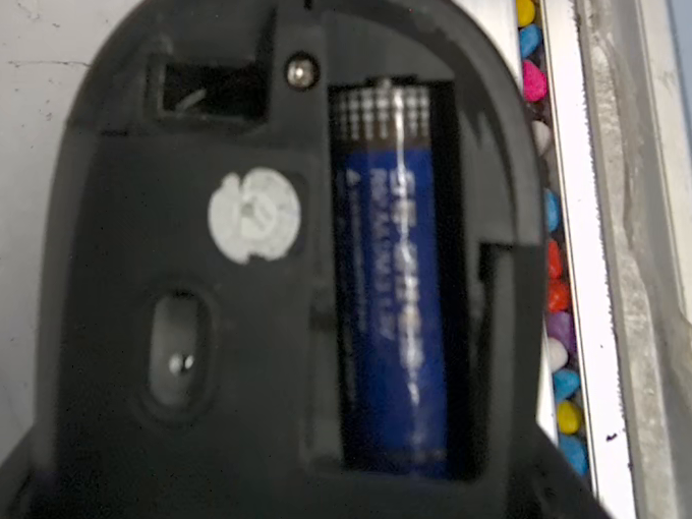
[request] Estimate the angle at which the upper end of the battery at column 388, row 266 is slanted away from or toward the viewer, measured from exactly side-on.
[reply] 4 deg toward.
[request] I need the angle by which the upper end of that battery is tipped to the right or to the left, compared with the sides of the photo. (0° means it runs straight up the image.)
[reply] 3 deg left.
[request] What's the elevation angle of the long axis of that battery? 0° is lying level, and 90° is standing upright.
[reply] 5 deg.
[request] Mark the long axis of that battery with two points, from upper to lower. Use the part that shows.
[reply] column 379, row 81 and column 397, row 476
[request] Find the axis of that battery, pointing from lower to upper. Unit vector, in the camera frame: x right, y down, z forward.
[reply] (-0.03, -1.00, -0.06)
